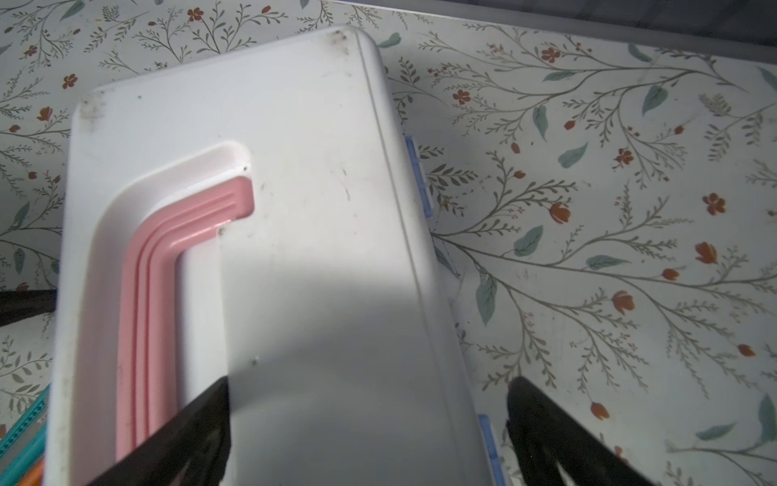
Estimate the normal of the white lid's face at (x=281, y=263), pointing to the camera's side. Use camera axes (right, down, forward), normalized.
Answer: [-0.04, -0.23, -0.97]
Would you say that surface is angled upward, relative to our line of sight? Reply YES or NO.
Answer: YES
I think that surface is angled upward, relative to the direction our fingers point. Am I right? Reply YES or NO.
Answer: YES
